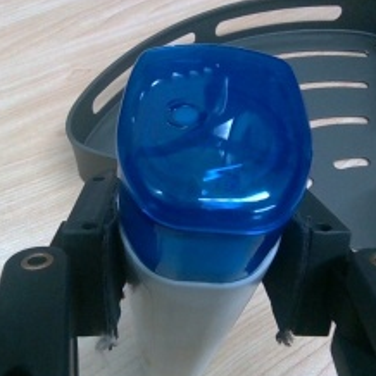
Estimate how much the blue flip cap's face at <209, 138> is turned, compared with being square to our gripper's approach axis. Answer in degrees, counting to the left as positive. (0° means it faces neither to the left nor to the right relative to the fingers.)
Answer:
2
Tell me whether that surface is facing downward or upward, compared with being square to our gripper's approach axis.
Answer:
upward
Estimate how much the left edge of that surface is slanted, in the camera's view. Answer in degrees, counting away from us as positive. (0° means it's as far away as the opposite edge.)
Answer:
-6
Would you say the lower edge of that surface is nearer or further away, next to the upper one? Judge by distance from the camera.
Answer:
nearer
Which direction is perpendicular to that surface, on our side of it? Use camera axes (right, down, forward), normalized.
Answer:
x=0.05, y=-0.38, z=-0.92
